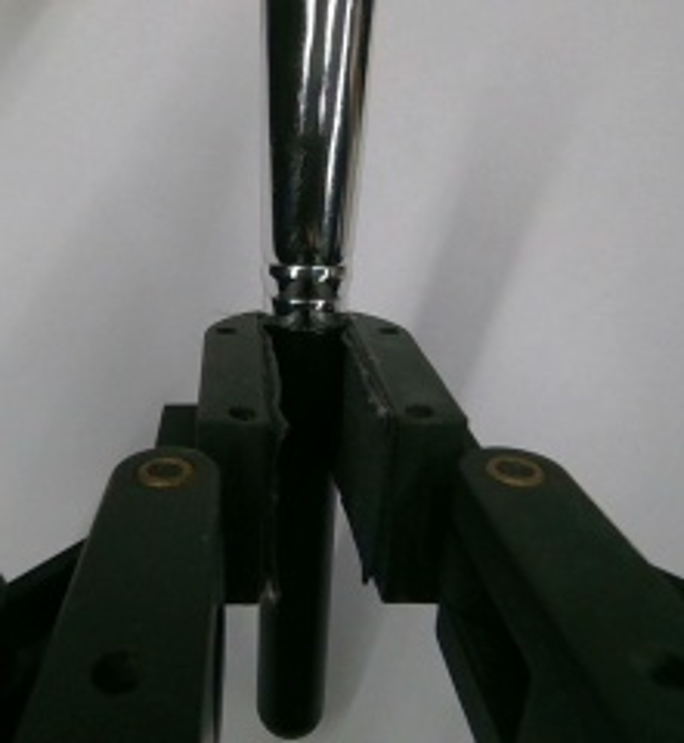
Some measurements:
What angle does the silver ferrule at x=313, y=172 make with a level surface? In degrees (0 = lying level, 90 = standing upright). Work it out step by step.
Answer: Ends: lower x=303, y=324; upper x=324, y=0
Axis, upper to lower (right, down, forward): (-0.09, 0.88, 0.48)
Up: (0.08, -0.34, -0.94)
Result: 49 degrees.
